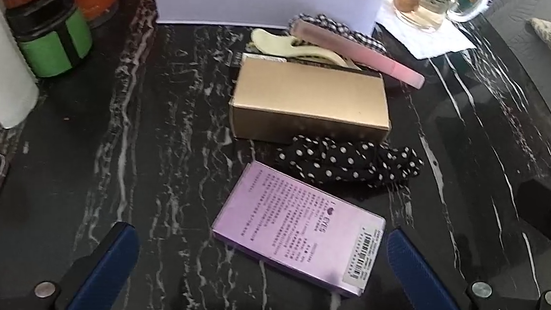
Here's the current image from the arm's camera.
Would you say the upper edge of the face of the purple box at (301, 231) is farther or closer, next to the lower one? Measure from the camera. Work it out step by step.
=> Normal (right, down, forward): [0.10, -0.50, -0.86]
Result: farther
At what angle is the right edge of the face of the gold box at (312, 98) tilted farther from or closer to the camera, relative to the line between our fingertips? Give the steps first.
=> Normal (right, down, forward): [0.09, -0.48, -0.87]
Line between the fingertips: [1.00, 0.00, 0.07]
Result: 2° farther
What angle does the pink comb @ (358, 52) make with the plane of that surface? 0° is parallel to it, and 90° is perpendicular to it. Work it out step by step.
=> Ends: left (291, 26); right (423, 83)
Axis, right to left (right, down, forward): [-0.91, -0.19, -0.36]
Other normal: [0.09, -0.48, -0.87]
Result: 19°
